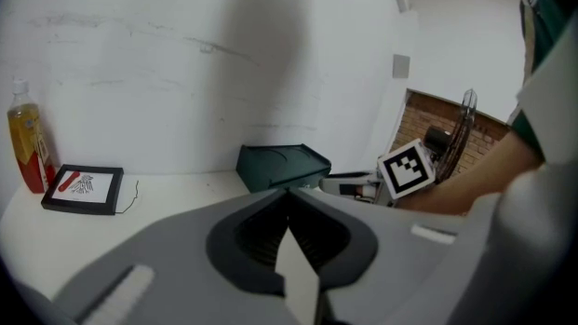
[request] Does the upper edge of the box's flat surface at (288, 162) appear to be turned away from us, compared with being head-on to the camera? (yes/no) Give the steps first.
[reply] Normal (right, down, forward): [0.34, -0.81, -0.48]
Result: yes
